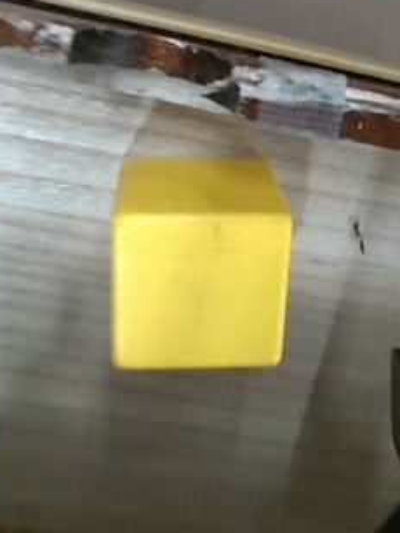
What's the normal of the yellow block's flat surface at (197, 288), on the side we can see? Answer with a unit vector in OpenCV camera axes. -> x=0.06, y=0.49, z=-0.87
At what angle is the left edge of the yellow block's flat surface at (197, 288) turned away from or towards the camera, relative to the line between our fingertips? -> 6° towards
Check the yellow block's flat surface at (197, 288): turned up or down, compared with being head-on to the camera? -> Down
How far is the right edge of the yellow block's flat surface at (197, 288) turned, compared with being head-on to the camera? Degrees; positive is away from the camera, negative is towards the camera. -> 4
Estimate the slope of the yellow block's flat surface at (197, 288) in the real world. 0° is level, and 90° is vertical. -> 1°
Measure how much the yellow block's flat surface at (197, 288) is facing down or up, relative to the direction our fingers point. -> 11° down
